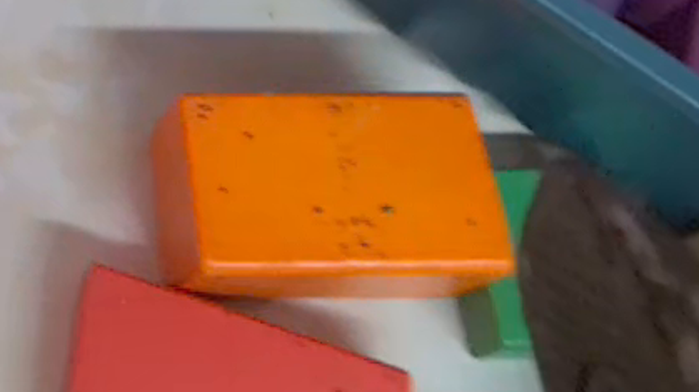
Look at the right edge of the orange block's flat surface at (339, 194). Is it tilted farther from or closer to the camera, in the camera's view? Farther from the camera
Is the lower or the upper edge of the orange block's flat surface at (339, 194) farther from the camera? The upper edge
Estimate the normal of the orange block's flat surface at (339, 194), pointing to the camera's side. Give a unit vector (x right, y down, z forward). [0.34, -0.19, -0.92]
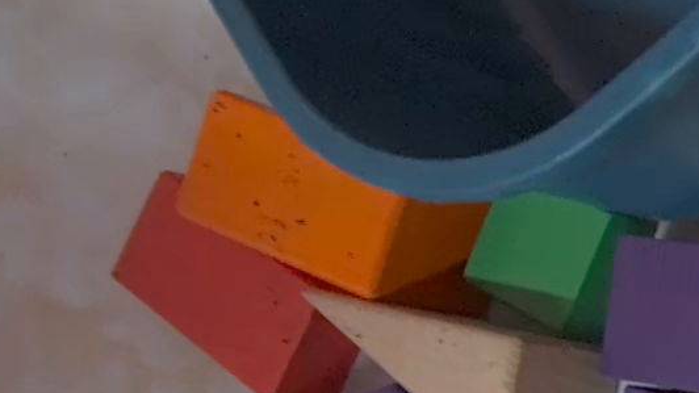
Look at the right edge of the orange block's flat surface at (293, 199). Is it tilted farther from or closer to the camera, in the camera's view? Closer to the camera
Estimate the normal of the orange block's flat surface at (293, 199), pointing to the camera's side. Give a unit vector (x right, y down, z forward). [-0.77, -0.20, -0.61]
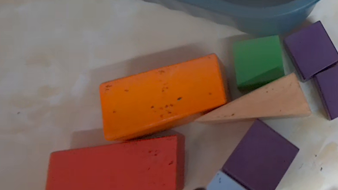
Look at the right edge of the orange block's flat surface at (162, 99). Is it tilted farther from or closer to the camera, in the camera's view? Closer to the camera
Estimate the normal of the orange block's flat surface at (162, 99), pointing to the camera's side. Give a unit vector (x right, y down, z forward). [-0.31, -0.14, -0.94]
